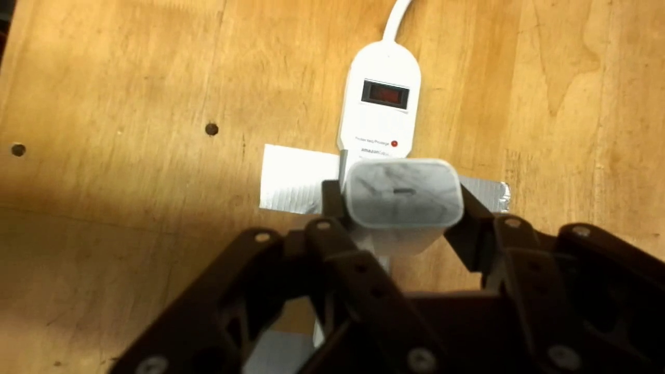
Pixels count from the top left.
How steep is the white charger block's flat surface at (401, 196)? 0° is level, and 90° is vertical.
12 degrees
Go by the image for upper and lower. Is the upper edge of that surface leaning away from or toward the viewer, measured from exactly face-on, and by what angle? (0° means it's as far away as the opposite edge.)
13 degrees away
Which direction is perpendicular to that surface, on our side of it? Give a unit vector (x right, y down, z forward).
(-0.03, -0.25, -0.97)
